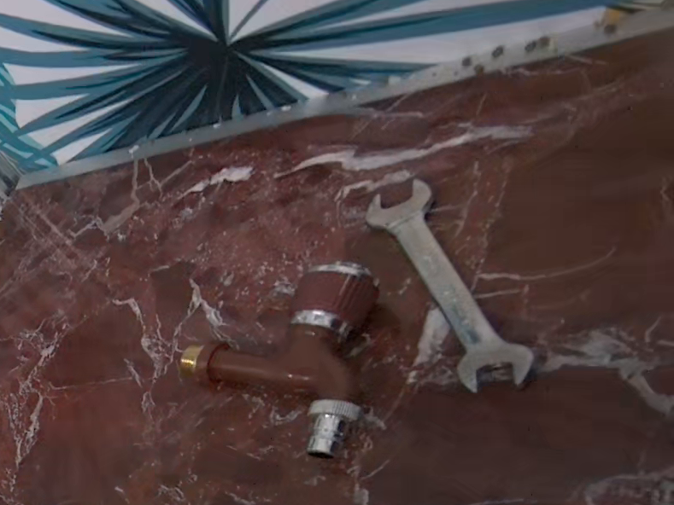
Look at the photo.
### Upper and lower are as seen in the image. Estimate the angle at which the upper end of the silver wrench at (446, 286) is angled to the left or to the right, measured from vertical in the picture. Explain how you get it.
Ends: upper (387, 189); lower (509, 389)
Result: 31° left

